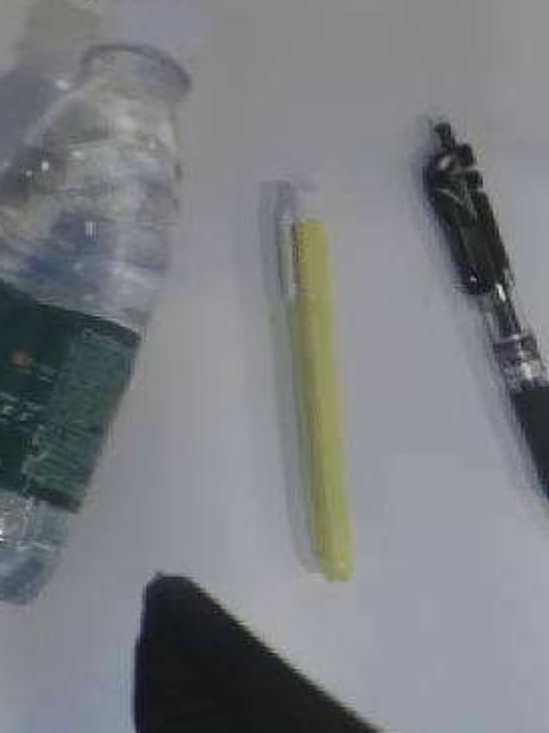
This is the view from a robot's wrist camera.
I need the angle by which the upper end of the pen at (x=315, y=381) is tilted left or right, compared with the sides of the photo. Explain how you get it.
Ends: upper (x=298, y=184); lower (x=334, y=579)
Result: 5 deg left
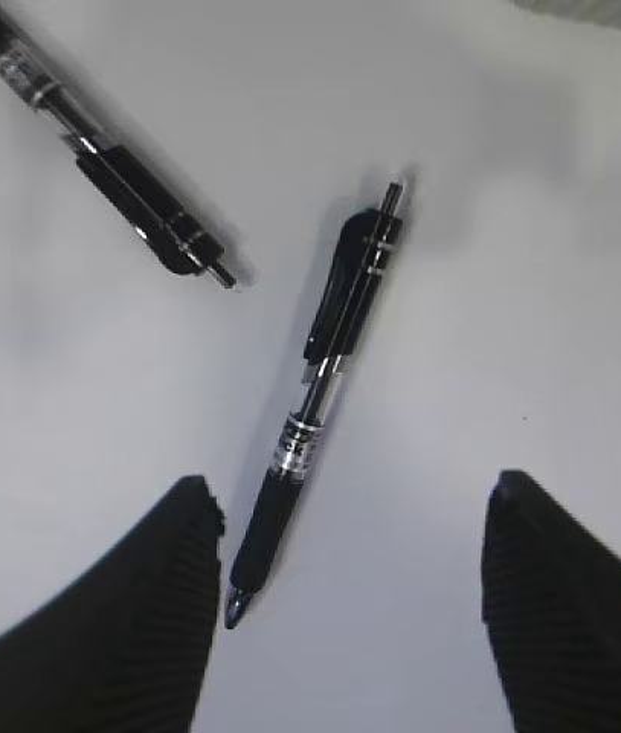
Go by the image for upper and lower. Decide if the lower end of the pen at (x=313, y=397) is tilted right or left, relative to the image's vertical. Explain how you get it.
Ends: lower (x=231, y=628); upper (x=390, y=180)
Result: left
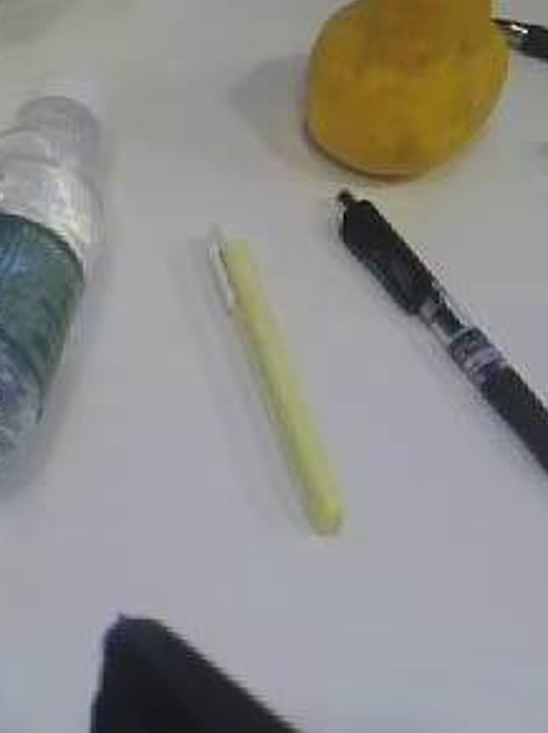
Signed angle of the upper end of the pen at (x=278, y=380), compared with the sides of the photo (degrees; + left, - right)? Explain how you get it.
Ends: upper (x=221, y=232); lower (x=337, y=533)
Result: 21
